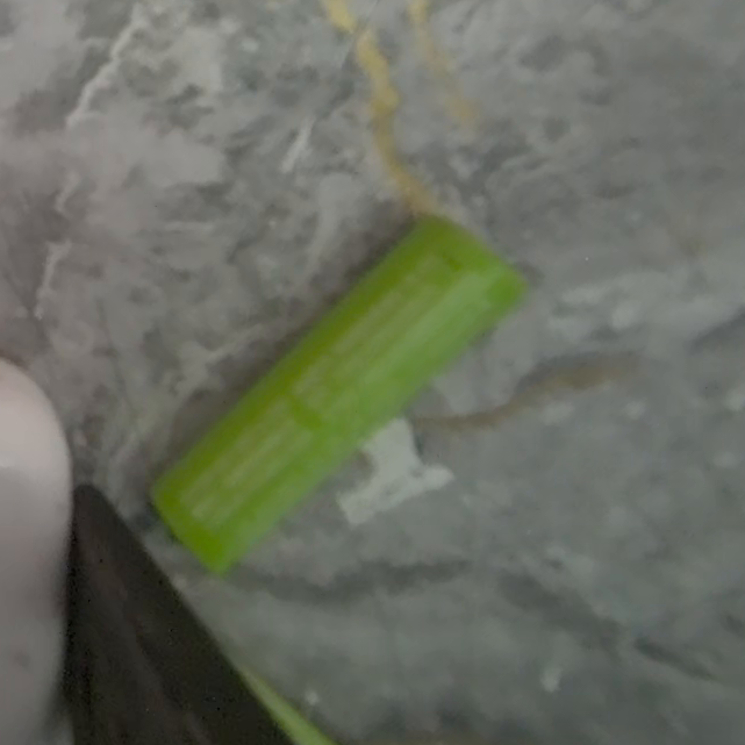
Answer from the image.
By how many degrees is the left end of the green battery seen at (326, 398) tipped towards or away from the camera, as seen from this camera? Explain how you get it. Ends: left (178, 540); right (487, 246)
Axis, right to left (right, down, forward): (-0.70, 0.72, 0.02)
Result: Away by 4°
